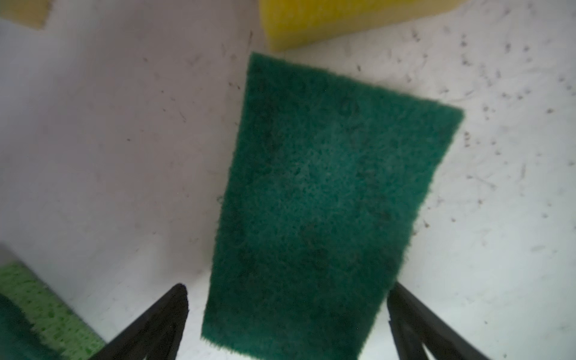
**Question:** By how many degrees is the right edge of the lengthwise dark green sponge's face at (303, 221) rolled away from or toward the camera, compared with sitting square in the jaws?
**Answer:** toward by 6 degrees

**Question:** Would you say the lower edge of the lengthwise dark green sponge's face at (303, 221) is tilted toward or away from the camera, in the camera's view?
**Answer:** away

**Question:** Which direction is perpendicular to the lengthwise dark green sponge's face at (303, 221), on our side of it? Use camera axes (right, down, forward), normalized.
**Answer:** x=-0.08, y=0.21, z=-0.97

